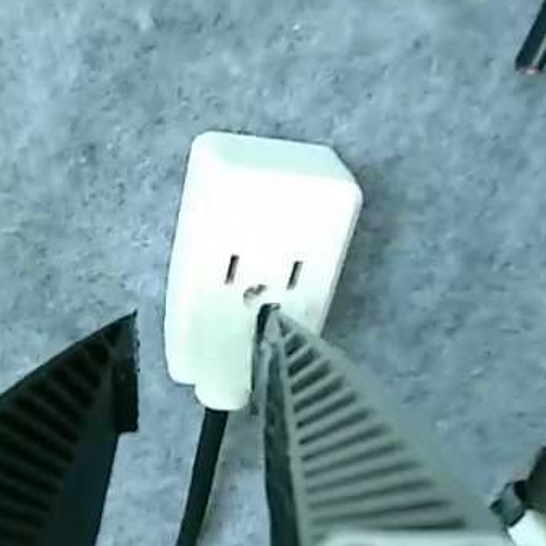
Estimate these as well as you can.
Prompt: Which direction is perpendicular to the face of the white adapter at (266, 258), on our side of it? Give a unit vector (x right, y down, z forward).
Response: x=0.17, y=0.50, z=-0.85

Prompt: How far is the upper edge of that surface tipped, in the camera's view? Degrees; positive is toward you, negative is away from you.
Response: 29

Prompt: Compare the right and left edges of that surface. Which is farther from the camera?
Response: Right

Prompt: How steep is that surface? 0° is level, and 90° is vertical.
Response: 0°

